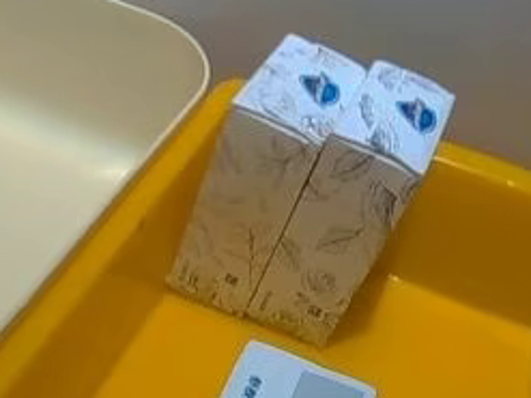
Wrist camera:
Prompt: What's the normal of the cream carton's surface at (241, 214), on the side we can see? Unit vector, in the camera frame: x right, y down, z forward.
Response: [-0.32, 0.56, -0.77]

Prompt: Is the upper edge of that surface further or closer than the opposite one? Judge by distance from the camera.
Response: Closer.

